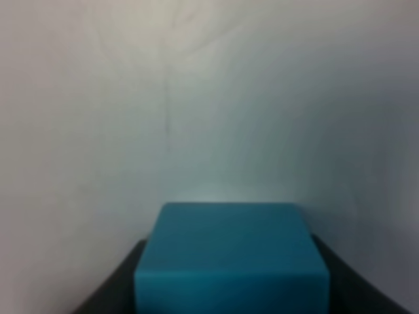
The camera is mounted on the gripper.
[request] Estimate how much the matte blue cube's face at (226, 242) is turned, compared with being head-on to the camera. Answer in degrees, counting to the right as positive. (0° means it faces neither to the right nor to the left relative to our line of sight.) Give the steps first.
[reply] Normal (right, down, forward): [0.00, -0.92, -0.38]
Result: 2
